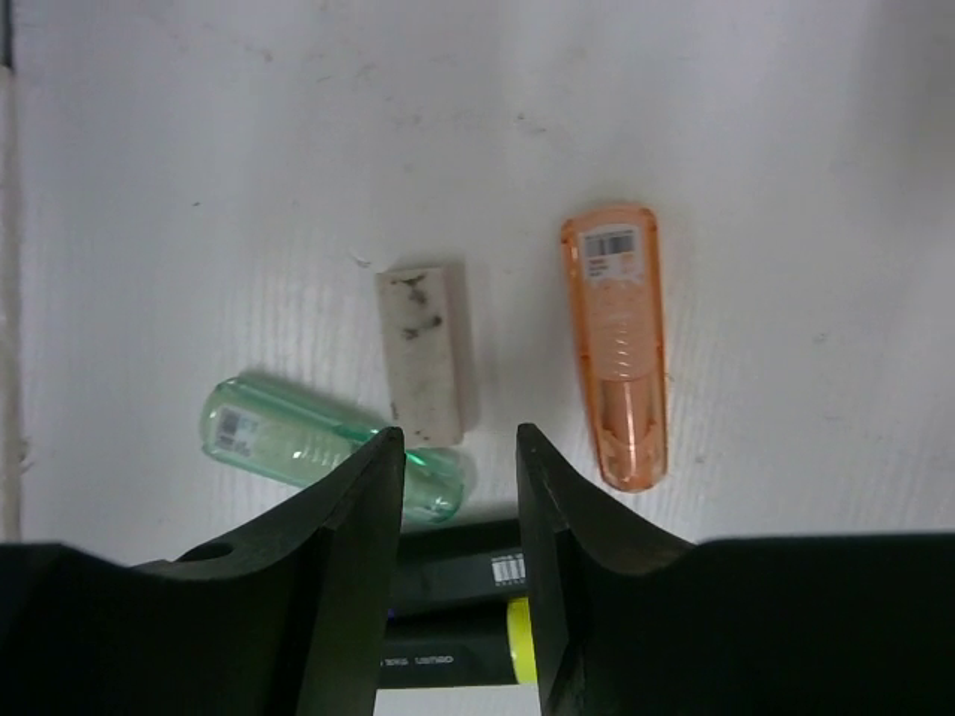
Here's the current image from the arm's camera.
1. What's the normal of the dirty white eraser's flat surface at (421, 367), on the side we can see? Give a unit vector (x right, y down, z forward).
x=-0.27, y=0.16, z=-0.95
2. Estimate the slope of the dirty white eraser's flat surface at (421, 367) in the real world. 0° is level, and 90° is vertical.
11°
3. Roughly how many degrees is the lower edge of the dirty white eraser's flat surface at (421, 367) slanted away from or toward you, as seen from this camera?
away from me by 11°
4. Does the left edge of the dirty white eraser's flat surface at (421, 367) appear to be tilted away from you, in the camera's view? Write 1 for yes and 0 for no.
1
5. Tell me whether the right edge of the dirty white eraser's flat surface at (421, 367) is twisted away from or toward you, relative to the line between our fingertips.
toward me
